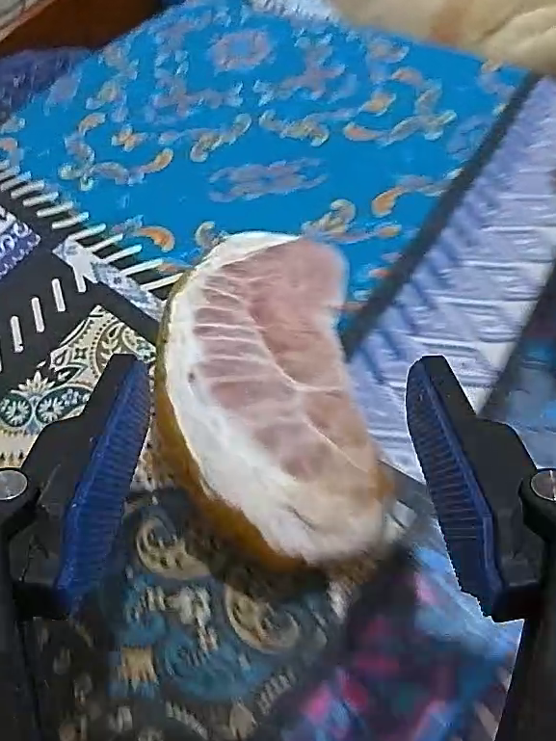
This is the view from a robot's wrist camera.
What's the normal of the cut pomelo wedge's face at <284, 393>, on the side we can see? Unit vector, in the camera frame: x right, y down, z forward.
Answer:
x=0.28, y=-0.65, z=-0.70
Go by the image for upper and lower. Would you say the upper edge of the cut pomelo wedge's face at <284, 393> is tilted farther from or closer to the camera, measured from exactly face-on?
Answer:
Farther.
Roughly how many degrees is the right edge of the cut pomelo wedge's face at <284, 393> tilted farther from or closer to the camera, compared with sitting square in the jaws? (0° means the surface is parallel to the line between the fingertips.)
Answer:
16 deg farther.
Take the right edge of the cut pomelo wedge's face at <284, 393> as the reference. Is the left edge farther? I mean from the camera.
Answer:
No.
